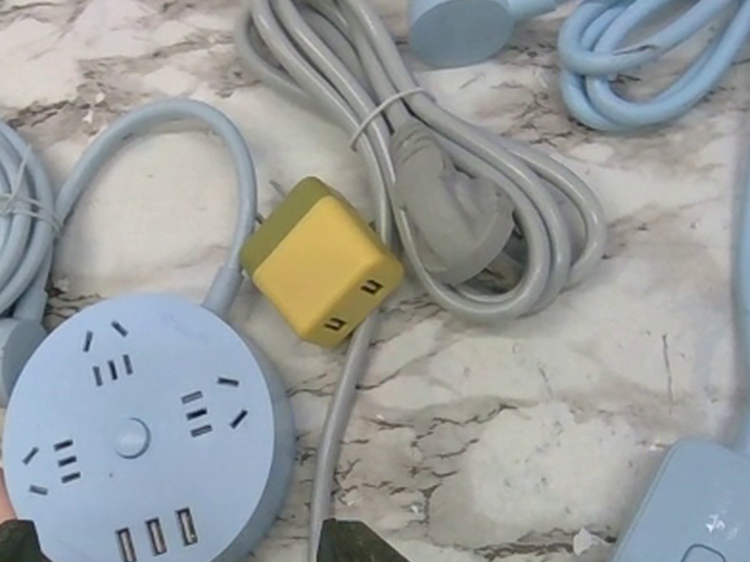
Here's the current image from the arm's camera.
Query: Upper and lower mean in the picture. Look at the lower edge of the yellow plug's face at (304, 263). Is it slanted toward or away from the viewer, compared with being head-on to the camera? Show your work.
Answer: Normal (right, down, forward): x=-0.40, y=-0.20, z=-0.89
Result: toward the viewer
